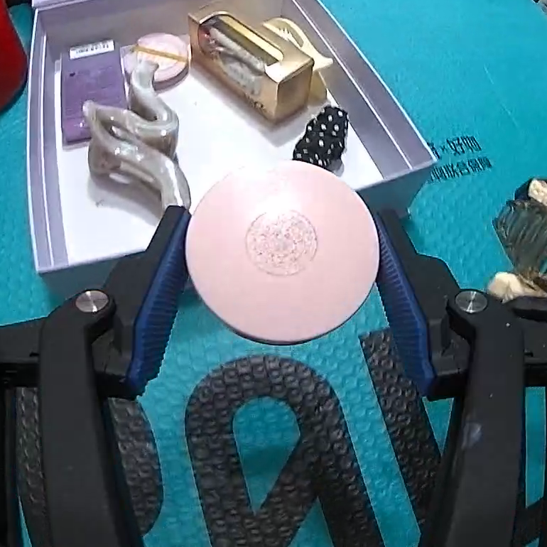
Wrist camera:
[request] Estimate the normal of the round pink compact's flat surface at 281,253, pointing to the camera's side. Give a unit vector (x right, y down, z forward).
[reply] x=0.07, y=-0.21, z=-0.97
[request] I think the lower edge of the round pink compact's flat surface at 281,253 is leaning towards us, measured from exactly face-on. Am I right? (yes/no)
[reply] Yes
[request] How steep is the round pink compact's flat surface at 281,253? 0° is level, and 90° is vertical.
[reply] 8 degrees
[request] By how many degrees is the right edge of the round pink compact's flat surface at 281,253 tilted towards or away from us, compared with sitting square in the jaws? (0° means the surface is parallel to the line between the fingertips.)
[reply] 3 degrees away from us
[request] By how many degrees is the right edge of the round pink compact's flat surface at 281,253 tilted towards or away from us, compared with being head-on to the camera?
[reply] 5 degrees away from us
